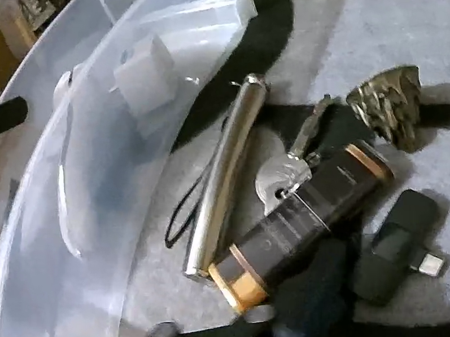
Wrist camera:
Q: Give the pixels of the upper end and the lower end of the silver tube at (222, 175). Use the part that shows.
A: (258, 75) and (197, 278)
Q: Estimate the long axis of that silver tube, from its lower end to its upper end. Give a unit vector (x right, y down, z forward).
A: [0.29, -0.85, 0.44]
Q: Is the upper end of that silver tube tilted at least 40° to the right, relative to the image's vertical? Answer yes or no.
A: no
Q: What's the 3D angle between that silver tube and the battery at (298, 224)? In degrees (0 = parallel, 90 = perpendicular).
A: 40°
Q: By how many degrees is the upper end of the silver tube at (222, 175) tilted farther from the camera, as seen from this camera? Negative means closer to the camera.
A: 27
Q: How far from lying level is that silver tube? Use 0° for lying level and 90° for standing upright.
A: 0°
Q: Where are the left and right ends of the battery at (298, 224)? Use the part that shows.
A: (224, 298) and (377, 152)
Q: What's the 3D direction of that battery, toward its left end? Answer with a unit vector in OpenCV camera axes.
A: [-0.77, 0.64, -0.01]
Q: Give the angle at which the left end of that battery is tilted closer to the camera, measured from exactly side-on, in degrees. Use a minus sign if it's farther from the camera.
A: 5
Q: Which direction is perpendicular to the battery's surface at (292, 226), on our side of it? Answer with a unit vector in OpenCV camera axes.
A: [-0.41, -0.52, -0.75]
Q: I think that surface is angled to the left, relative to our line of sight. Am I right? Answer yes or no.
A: yes
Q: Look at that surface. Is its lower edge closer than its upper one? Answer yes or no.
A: yes
